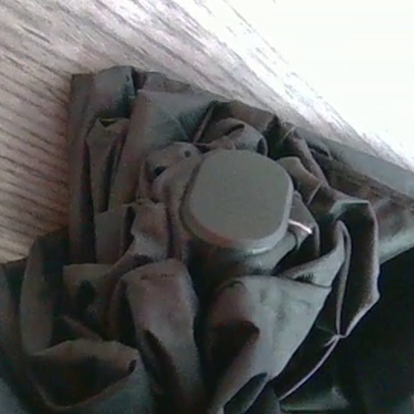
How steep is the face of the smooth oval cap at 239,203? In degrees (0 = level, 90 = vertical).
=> 72°.
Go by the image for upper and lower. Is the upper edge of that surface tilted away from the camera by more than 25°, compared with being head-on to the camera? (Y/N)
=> Y
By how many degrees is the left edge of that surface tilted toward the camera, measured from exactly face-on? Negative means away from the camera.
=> 7
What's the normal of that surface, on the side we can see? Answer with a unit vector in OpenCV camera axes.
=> x=0.05, y=-0.56, z=-0.83
